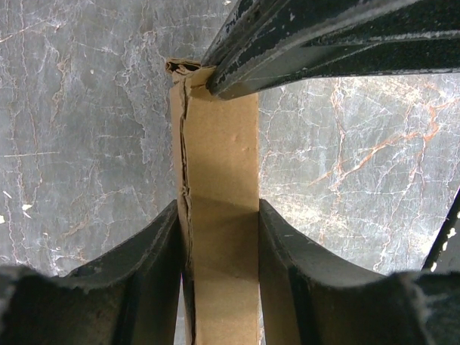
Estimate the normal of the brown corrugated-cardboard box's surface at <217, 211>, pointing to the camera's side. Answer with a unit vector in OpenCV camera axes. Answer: [0.22, 0.21, -0.95]
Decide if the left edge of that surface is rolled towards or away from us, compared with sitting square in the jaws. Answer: towards
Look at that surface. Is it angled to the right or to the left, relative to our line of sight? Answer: right
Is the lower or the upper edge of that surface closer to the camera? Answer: upper
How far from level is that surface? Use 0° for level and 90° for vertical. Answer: 12 deg
